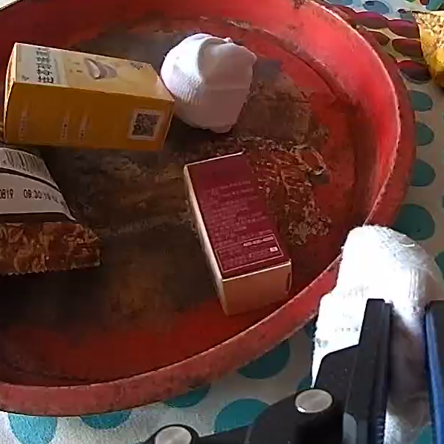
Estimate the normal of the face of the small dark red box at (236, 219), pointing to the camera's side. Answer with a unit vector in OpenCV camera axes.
[-0.06, -0.62, -0.78]

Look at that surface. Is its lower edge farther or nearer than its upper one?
Nearer.

